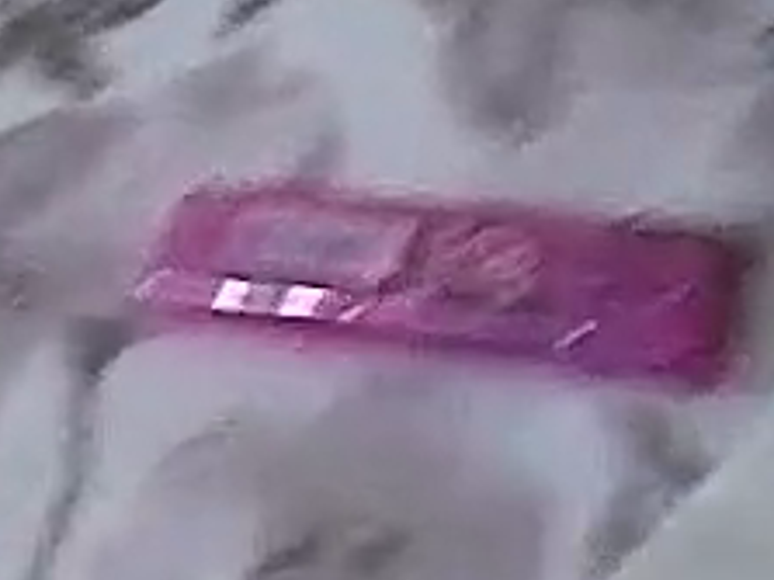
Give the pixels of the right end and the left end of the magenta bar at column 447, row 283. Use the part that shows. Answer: column 755, row 324 and column 141, row 242
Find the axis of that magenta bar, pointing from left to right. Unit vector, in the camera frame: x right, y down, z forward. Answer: x=0.84, y=0.11, z=-0.54
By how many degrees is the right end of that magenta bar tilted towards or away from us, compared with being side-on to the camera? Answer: 32° towards
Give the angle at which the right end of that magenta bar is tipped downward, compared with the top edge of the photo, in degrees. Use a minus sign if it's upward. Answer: 8
